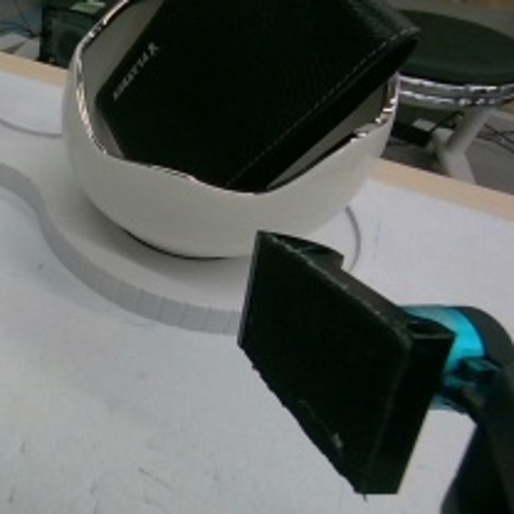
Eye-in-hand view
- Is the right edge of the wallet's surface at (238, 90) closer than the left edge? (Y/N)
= Y
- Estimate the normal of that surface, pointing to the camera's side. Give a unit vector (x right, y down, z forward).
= x=-0.55, y=-0.04, z=-0.84
